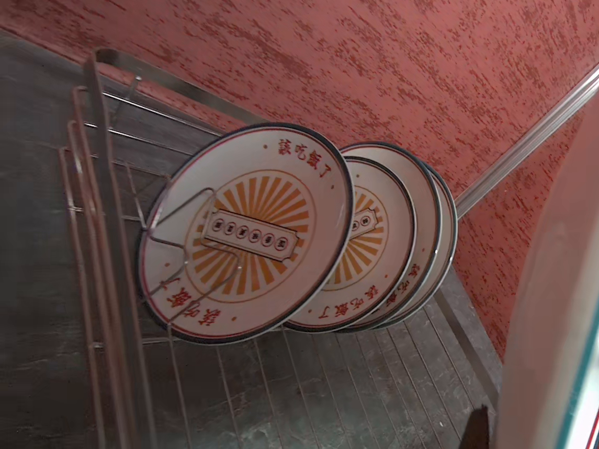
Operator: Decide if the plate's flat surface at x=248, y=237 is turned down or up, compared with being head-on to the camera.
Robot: up
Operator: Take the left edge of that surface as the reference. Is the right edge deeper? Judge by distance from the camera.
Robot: no
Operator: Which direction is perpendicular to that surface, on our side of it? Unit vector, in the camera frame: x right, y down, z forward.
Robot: (-0.51, -0.38, -0.77)
